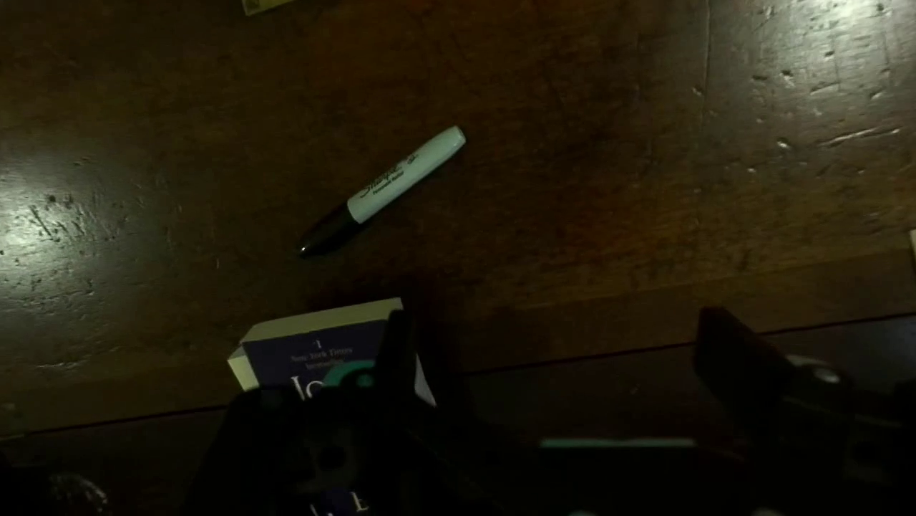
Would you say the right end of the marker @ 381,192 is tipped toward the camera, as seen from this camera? yes
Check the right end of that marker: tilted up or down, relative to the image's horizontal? up
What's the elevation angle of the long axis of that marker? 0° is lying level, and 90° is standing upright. 1 degree
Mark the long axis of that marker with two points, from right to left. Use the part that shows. 461,131 and 299,255
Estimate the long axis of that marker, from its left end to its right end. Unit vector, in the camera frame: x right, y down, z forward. x=0.79, y=-0.53, z=-0.32
